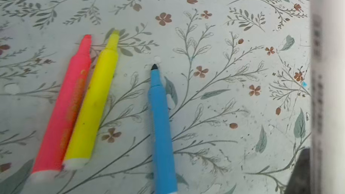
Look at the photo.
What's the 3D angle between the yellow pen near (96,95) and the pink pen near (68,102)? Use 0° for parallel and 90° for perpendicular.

3 degrees

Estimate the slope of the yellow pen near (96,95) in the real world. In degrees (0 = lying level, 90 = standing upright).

1 degree

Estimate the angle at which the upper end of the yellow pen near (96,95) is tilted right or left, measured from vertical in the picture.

right by 18 degrees

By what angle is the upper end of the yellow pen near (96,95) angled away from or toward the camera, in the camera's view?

away by 24 degrees

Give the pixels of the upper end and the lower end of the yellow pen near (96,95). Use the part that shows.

(117,31) and (72,169)

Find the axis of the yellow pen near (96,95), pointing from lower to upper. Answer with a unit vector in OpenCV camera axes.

[0.07, -0.92, 0.39]

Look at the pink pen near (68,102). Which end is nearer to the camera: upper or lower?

lower

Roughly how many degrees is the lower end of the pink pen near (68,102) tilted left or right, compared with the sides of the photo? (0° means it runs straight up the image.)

left by 17 degrees

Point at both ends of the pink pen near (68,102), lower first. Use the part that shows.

(44,181) and (89,35)

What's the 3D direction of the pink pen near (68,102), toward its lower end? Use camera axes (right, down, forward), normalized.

[-0.02, 0.92, -0.39]

